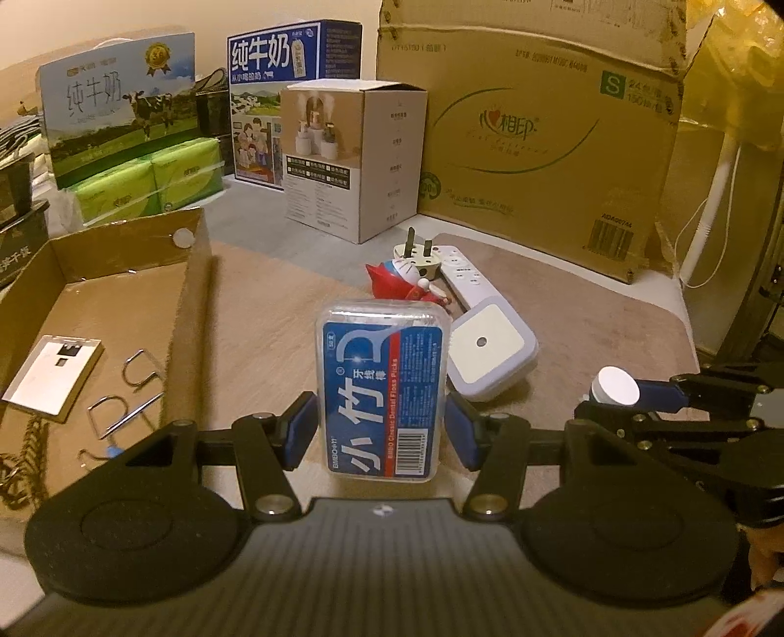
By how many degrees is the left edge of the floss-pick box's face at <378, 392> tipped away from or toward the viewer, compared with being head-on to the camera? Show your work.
Normal (right, down, forward): x=-0.09, y=0.17, z=-0.98
Result: 8° away from the viewer
